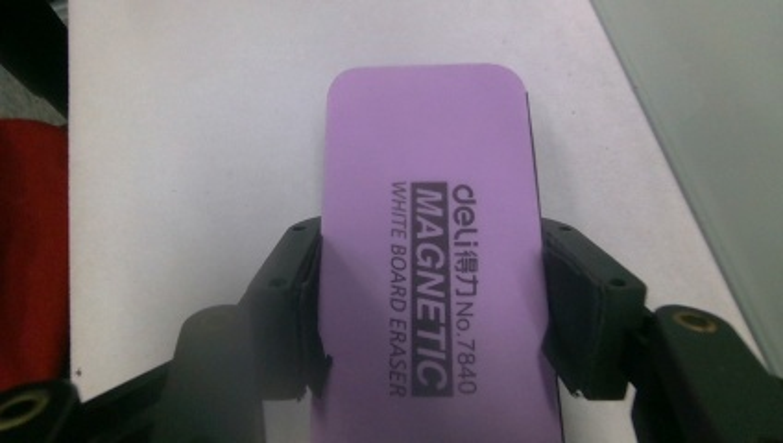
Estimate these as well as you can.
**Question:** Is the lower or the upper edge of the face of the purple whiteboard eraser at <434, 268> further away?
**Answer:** Upper.

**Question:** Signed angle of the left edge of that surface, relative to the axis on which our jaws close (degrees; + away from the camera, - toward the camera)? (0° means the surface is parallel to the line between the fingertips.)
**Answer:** 4

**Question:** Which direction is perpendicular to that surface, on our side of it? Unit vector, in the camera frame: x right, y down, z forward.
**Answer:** x=-0.07, y=-0.26, z=-0.96

